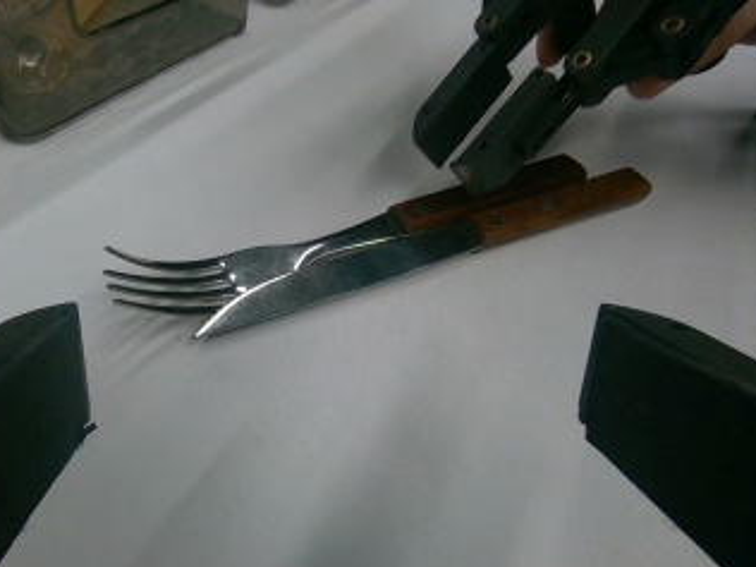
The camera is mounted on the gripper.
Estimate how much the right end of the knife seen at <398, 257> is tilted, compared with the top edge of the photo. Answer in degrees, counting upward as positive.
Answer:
18
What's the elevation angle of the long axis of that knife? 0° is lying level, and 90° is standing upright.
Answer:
4°
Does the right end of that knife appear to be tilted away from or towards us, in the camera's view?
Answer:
away
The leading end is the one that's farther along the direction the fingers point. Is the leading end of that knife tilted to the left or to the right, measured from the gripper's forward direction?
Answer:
right
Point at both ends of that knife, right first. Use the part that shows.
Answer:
<647, 178> and <191, 324>
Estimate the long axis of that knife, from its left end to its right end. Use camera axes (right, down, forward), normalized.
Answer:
[0.84, -0.28, 0.46]
